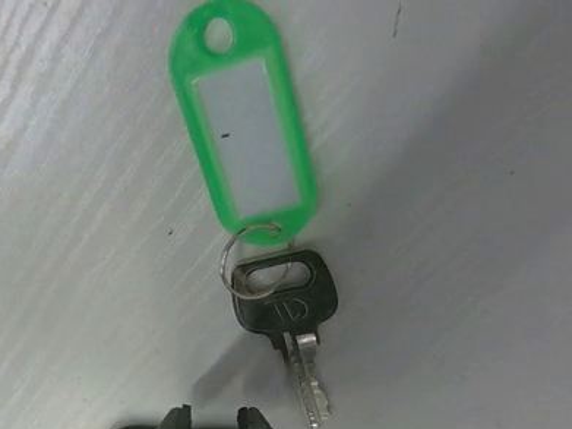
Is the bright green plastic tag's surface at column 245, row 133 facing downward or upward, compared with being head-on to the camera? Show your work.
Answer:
Normal (right, down, forward): (0.03, 0.30, -0.95)
Result: downward
